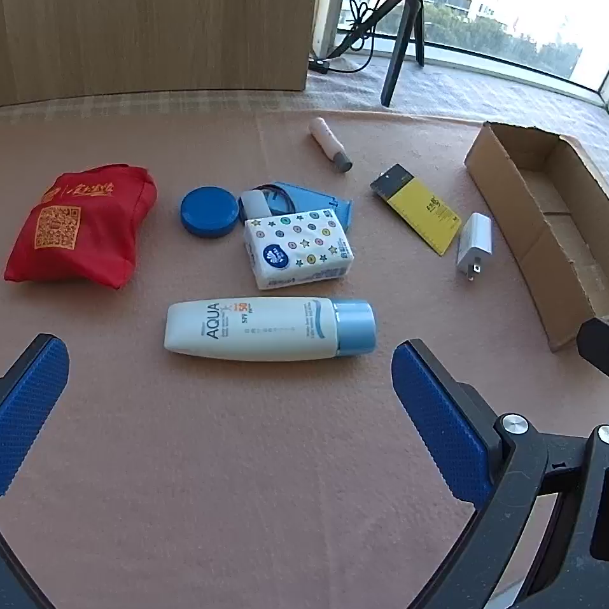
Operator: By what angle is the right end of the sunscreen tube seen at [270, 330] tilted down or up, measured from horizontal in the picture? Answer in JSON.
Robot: {"direction": "up", "degrees": 1}
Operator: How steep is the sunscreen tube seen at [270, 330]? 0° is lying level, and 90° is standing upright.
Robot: 4°
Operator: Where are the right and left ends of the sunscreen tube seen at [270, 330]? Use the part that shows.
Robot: [375, 325] and [164, 329]
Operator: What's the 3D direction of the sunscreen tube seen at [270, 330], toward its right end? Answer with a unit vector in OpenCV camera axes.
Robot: (0.99, -0.02, 0.17)
